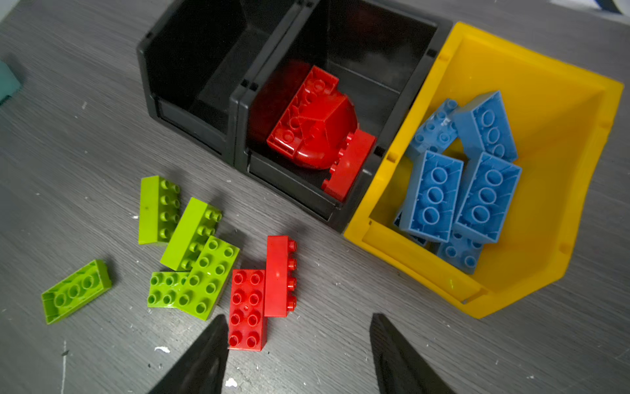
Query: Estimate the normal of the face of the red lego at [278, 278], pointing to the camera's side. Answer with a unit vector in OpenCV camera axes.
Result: x=-0.05, y=-0.24, z=-0.97
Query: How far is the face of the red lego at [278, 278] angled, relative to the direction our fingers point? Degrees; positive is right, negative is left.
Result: -9
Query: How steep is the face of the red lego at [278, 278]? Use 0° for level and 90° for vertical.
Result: 1 degree.
